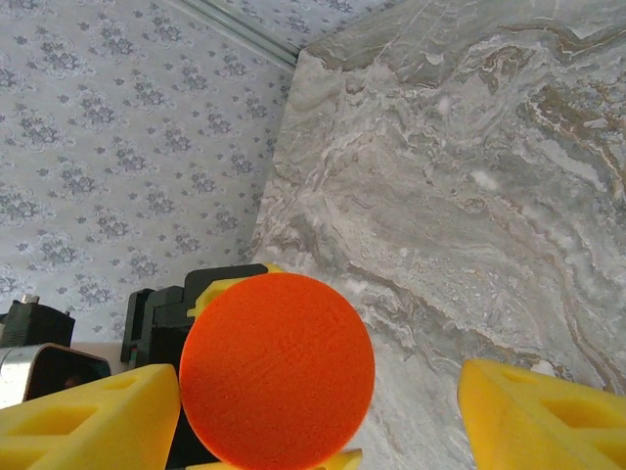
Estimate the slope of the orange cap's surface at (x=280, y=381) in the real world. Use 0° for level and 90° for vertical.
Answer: 53 degrees
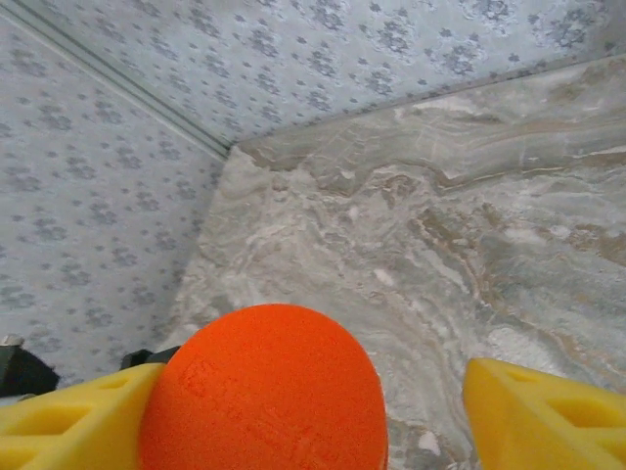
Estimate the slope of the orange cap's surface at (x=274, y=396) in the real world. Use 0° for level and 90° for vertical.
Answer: 39 degrees
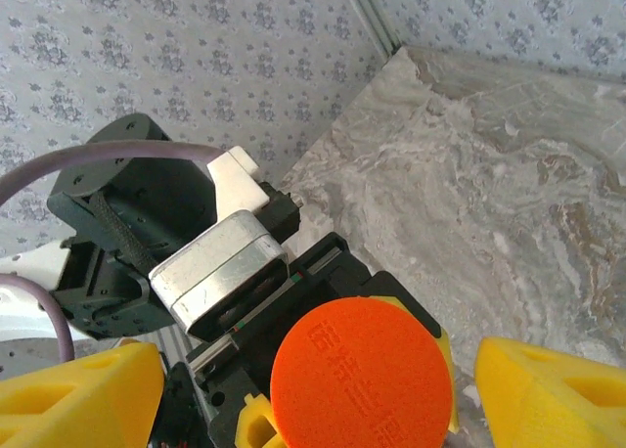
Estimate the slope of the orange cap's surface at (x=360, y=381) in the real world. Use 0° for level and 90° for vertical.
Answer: 29 degrees
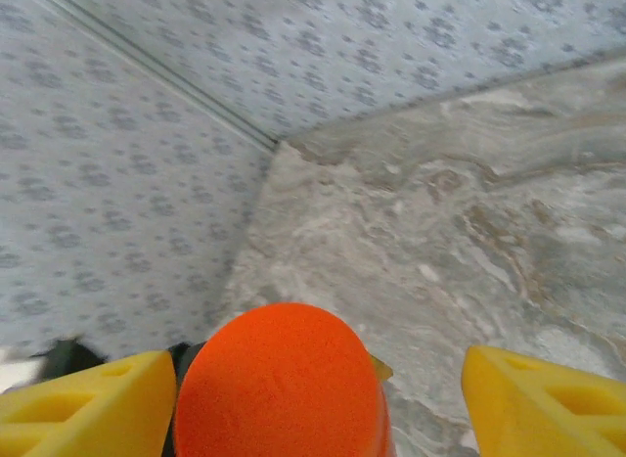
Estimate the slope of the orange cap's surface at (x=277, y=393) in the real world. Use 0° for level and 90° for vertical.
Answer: 36 degrees
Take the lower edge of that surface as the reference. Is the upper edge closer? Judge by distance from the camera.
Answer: no
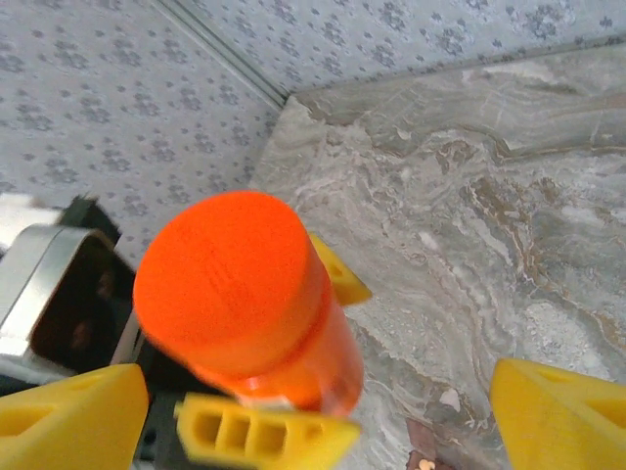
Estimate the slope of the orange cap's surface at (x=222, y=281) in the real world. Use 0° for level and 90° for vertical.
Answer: 27 degrees
